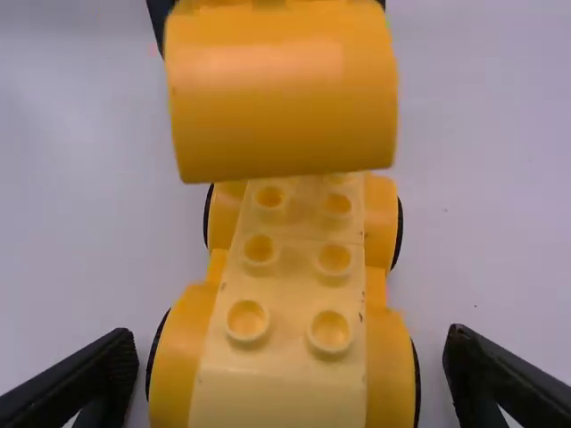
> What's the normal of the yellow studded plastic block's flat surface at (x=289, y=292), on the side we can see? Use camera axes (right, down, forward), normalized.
[0.05, -0.61, -0.79]
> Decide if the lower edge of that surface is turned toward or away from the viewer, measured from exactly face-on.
toward
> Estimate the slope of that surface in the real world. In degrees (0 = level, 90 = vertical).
3°
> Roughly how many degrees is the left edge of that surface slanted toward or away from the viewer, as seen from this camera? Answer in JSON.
{"direction": "toward", "degrees": 4}
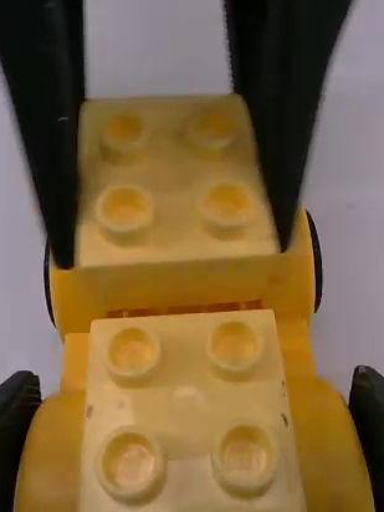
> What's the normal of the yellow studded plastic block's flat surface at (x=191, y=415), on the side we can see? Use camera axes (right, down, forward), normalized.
[-0.02, -0.46, -0.89]
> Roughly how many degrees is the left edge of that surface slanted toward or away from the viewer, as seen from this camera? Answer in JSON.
{"direction": "away", "degrees": 1}
